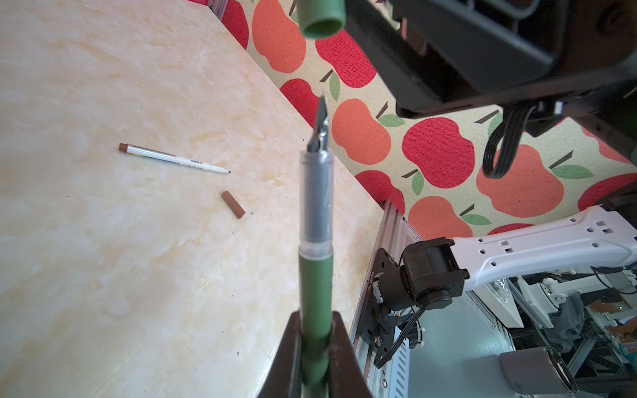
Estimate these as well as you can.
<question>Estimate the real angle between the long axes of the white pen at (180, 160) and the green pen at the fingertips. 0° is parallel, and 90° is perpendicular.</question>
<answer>72°</answer>
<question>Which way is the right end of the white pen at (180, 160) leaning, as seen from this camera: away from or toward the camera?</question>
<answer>away</answer>
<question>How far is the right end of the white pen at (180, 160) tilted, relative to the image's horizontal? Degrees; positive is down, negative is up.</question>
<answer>13</answer>
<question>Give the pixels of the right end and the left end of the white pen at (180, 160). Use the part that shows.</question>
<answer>(230, 172) and (119, 146)</answer>
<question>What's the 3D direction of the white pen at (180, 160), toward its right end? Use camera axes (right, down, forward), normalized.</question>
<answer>(0.73, 0.15, 0.67)</answer>
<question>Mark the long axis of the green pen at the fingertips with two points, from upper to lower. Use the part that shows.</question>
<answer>(317, 96) and (314, 397)</answer>
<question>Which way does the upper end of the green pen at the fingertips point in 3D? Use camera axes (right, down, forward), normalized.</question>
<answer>(0.01, -0.96, -0.26)</answer>
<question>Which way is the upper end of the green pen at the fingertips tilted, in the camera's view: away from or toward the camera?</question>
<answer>toward</answer>
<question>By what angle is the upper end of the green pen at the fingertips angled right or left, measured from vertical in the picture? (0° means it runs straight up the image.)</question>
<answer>1° right</answer>
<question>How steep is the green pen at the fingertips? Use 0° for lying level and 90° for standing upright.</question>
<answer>42°</answer>
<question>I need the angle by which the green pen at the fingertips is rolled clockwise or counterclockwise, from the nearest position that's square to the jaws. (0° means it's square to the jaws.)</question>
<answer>0°</answer>
